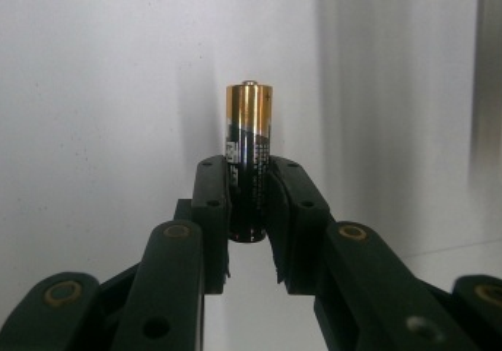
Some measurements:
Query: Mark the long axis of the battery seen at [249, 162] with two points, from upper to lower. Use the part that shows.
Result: [251, 81] and [247, 242]
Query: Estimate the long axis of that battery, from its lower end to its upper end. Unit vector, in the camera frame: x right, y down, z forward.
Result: (0.02, -0.97, -0.24)
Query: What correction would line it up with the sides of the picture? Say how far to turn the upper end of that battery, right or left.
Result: turn it 1 degree left
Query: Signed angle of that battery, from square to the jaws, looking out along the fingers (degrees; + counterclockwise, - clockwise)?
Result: 0
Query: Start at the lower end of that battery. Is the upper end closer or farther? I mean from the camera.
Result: closer
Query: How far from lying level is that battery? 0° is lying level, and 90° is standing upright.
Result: 1 degree
